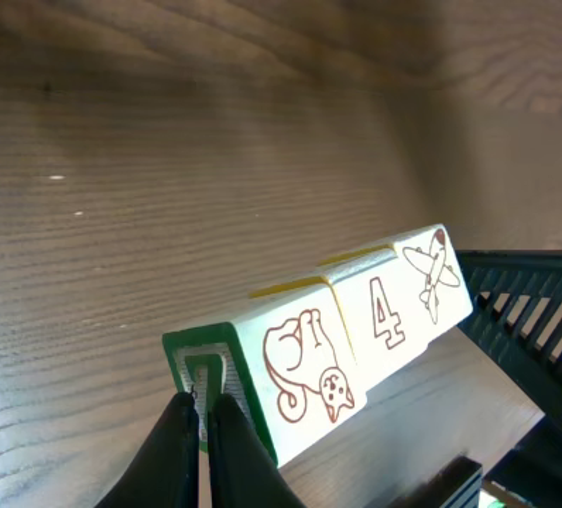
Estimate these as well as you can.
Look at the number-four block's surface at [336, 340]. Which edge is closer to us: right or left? The left edge
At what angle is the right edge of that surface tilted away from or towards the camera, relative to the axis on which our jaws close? Away from the camera by 32°
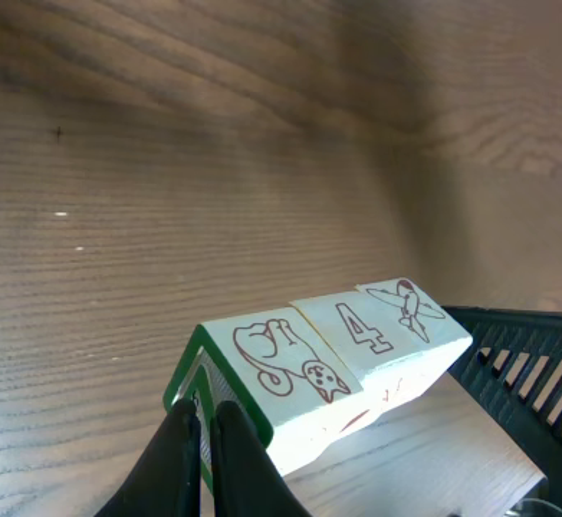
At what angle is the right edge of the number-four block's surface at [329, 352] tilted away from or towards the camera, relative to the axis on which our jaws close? Away from the camera by 19°
